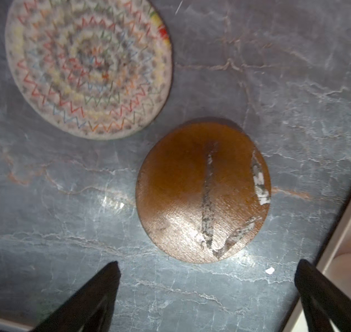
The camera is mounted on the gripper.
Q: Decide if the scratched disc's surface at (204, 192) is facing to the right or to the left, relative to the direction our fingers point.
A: to the right
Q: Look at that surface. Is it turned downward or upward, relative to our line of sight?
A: downward
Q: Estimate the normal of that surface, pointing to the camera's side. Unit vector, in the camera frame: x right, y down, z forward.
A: x=0.00, y=0.18, z=-0.98
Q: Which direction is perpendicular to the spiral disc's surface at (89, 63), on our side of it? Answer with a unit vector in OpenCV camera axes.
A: x=-0.01, y=0.13, z=-0.99
